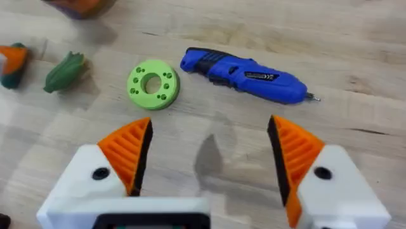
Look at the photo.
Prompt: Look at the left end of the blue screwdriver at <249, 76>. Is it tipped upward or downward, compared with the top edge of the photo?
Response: Up

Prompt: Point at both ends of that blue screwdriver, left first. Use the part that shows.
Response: <183, 53> and <320, 101>

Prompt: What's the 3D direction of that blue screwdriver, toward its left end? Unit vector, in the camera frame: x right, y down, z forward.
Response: (-0.90, -0.37, 0.23)

